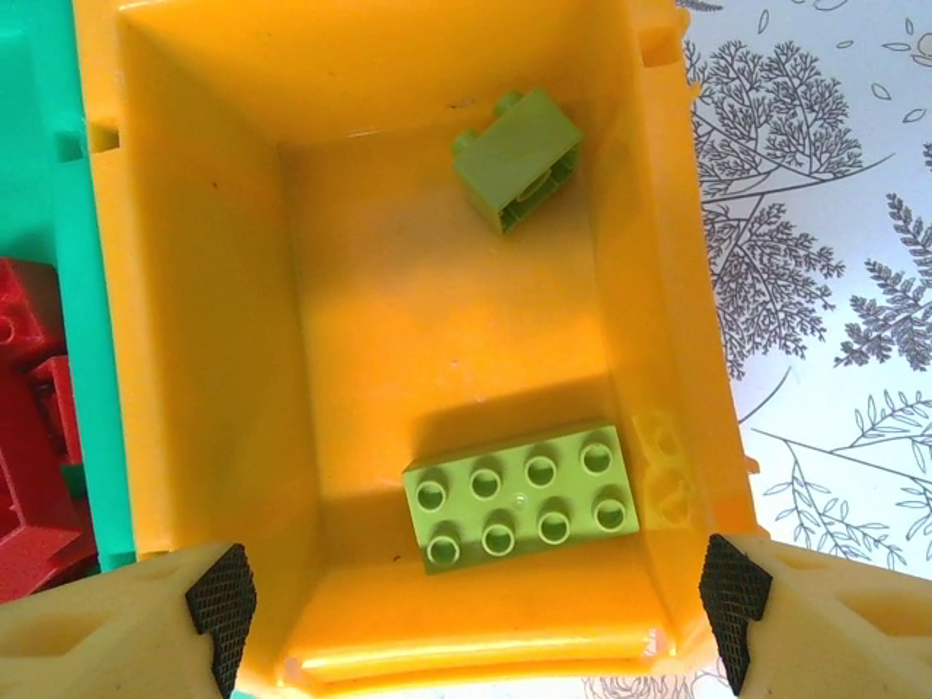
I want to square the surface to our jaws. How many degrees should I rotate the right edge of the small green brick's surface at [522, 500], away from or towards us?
turn it away from us by 4°
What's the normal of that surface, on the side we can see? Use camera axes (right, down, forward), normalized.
(-0.08, -0.04, -1.00)
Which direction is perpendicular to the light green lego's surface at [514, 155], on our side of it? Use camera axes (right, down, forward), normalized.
(-0.12, 0.00, -0.99)
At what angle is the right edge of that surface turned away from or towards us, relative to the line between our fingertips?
towards by 6°
